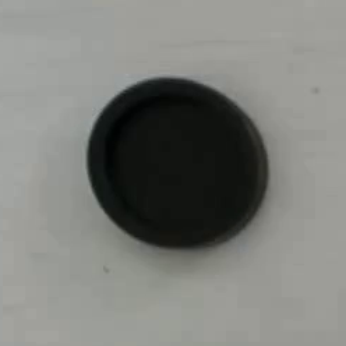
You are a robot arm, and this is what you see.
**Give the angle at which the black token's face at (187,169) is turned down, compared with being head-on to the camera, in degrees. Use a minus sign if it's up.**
-7

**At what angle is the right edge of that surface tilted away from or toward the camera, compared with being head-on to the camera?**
18 degrees toward.

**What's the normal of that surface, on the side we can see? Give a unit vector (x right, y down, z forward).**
[-0.33, -0.12, -0.94]

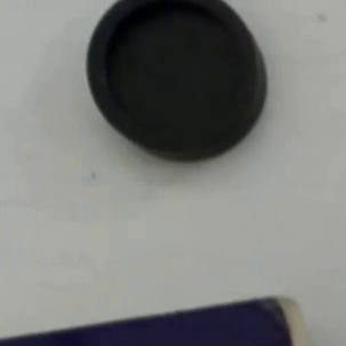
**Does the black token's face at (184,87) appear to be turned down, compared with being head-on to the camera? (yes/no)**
No.

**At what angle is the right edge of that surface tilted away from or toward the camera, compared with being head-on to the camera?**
17 degrees toward.

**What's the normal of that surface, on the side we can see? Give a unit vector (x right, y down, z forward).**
[-0.29, -0.30, -0.91]

